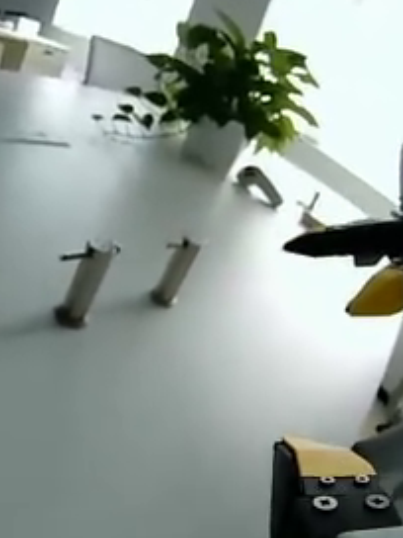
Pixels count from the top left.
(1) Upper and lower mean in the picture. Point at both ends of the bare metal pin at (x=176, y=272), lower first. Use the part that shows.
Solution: (x=159, y=305) and (x=192, y=239)
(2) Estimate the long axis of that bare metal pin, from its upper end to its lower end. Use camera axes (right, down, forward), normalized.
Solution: x=-0.43, y=0.81, z=0.39
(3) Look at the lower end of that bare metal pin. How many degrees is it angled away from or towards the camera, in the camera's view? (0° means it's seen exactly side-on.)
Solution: 25° away from the camera.
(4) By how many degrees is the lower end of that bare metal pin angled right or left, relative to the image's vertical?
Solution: 26° left.
